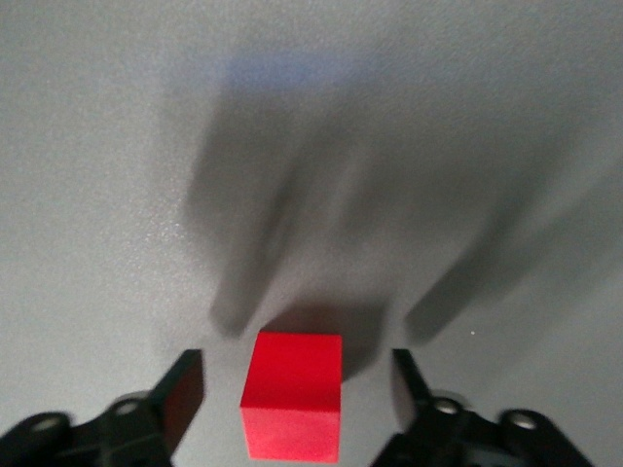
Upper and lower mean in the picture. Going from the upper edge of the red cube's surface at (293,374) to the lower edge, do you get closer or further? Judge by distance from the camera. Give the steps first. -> Normal (right, down, forward): (-0.02, -0.84, -0.54)
Result: closer
